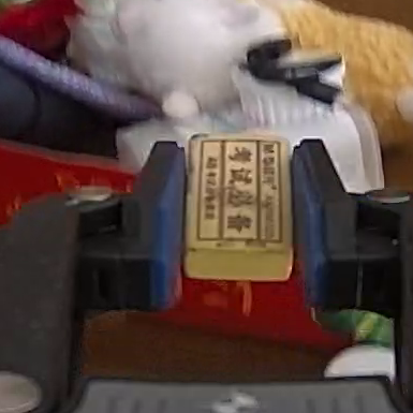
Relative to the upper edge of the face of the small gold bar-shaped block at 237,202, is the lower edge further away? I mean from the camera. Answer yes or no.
No.

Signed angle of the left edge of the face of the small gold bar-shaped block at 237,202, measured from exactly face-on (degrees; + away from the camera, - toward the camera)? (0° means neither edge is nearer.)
4

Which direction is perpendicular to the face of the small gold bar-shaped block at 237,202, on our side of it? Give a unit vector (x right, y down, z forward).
x=-0.09, y=-0.47, z=-0.88

